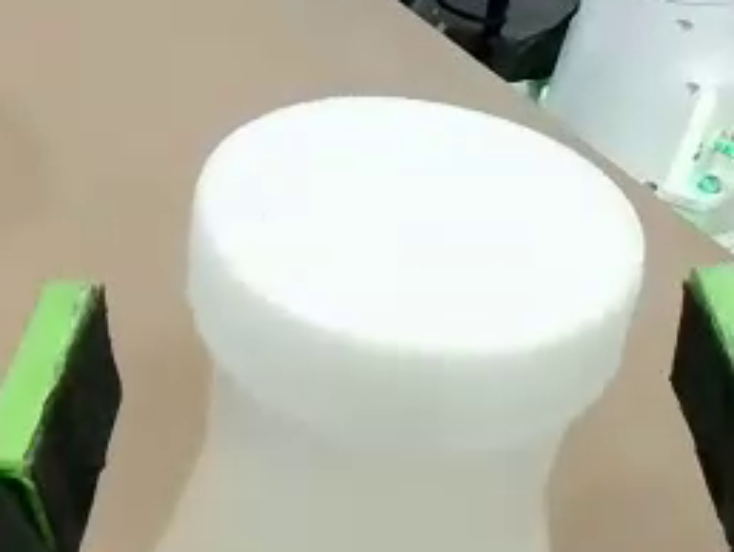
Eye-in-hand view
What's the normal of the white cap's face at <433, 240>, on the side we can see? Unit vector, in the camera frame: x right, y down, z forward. [0.11, -0.77, -0.62]
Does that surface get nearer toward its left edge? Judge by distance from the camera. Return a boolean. true
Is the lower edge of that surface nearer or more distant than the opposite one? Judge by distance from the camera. nearer
